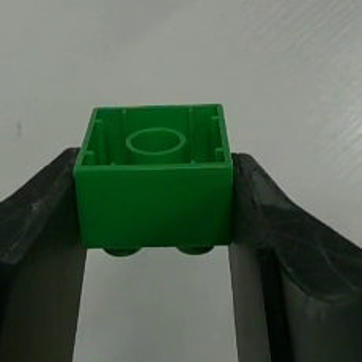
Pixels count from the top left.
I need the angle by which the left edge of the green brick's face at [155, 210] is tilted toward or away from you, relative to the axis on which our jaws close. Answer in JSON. {"direction": "toward", "degrees": 2}
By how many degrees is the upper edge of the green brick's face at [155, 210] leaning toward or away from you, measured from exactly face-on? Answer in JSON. {"direction": "toward", "degrees": 34}
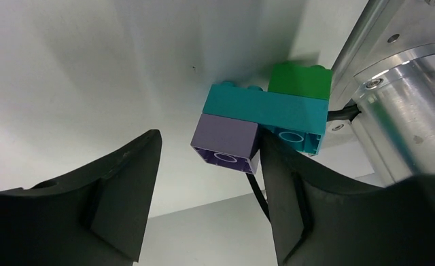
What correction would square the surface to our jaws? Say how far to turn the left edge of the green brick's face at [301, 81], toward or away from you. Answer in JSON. {"turn": "toward", "degrees": 12}
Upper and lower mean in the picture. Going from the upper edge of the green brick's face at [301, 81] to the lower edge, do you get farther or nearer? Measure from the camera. nearer
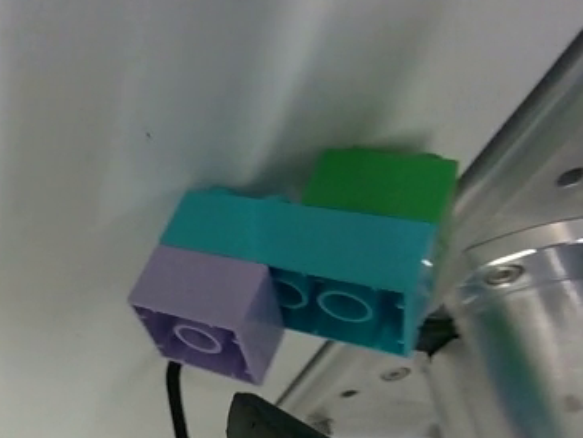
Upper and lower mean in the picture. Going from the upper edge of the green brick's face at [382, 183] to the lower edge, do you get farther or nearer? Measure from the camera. nearer
